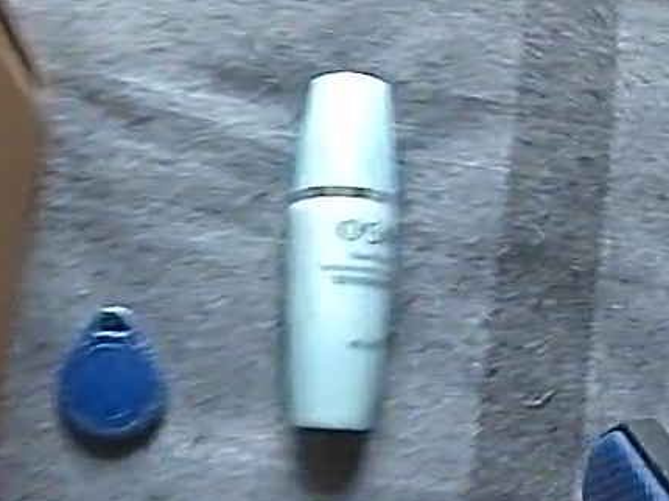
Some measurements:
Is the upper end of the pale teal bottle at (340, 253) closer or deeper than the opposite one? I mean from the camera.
Deeper

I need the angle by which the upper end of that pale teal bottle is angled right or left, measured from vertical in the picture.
Right by 2°

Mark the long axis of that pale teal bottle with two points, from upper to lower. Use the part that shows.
(343, 72) and (333, 435)

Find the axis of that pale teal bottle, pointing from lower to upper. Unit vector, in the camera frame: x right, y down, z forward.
(0.02, -0.98, 0.18)

